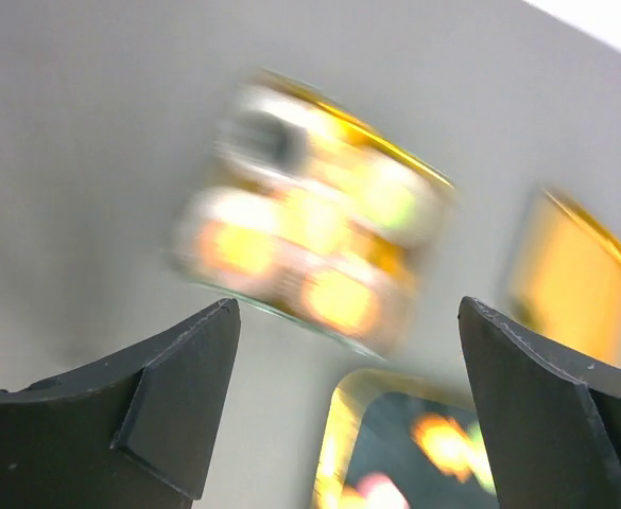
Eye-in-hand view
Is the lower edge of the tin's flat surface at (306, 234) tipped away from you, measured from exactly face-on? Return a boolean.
False
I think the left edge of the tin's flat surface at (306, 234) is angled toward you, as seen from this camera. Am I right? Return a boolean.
True
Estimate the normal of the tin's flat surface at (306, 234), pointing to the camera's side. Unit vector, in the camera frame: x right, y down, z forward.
[0.38, -0.10, -0.92]
